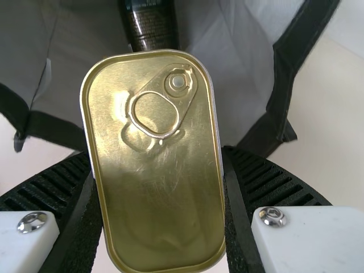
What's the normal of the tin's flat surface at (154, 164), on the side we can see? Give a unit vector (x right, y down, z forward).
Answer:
(0.04, 0.03, -1.00)
